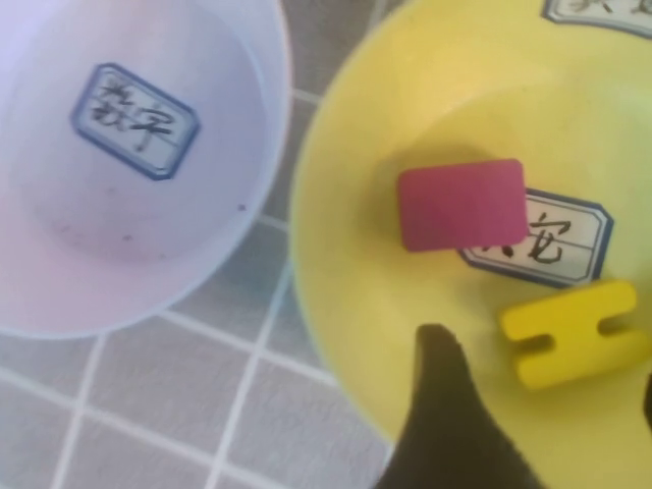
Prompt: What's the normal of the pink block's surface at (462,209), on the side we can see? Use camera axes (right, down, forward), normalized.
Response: (-0.13, 0.04, -0.99)

